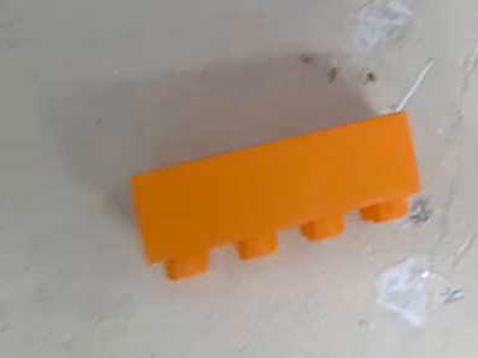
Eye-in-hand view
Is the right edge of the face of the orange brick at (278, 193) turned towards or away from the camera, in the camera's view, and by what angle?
Away by 3°.
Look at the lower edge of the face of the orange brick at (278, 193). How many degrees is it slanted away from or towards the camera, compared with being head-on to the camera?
Towards by 4°.
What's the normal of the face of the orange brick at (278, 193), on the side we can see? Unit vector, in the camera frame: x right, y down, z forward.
[0.00, -0.09, -1.00]
